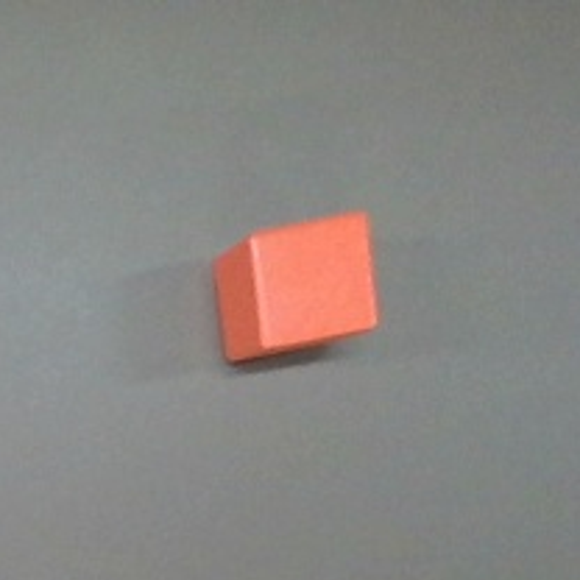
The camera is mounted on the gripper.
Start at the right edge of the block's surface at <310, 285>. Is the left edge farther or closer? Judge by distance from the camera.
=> closer
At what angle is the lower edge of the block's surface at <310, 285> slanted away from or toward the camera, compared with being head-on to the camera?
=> 8 deg toward the camera
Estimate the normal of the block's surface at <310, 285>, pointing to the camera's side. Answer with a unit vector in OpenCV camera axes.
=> (0.33, -0.13, -0.94)
